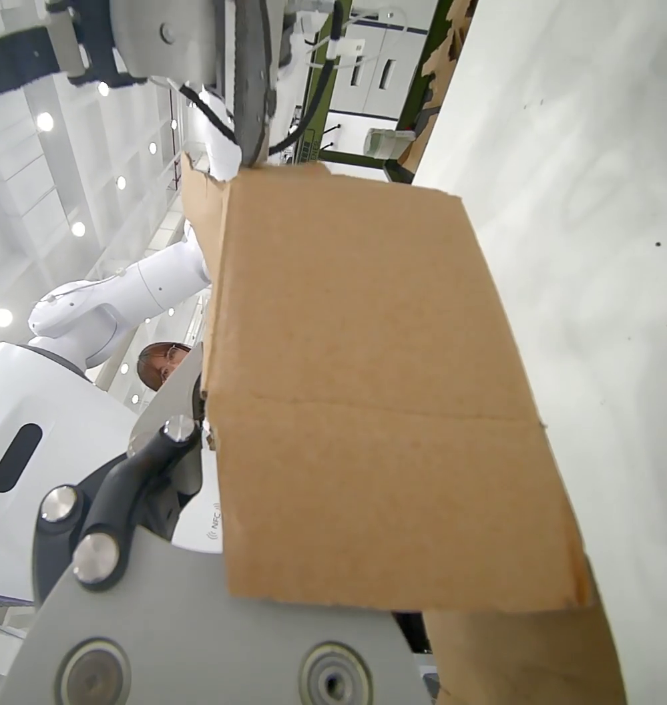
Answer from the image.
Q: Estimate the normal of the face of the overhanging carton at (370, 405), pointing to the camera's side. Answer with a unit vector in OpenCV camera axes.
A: [0.25, -0.44, -0.86]
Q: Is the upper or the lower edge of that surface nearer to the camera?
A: lower
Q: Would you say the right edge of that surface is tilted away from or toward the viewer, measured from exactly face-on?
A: away
